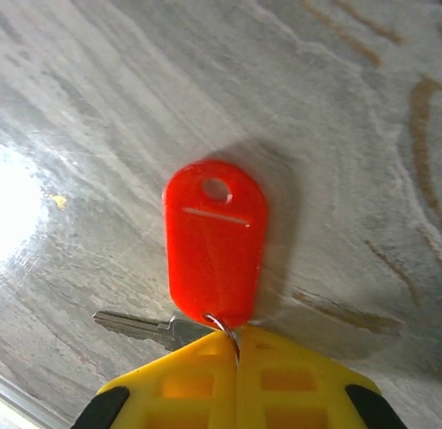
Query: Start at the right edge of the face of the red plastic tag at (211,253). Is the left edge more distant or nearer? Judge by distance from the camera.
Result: more distant
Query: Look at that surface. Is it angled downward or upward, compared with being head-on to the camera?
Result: downward
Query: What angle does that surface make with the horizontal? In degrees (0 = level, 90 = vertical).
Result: 5 degrees
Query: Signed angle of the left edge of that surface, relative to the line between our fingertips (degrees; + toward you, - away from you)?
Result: -17
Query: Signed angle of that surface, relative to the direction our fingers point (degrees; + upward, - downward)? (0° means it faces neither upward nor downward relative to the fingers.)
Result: -6
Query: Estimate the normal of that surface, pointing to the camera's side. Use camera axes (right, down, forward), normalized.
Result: (-0.32, 0.50, -0.81)
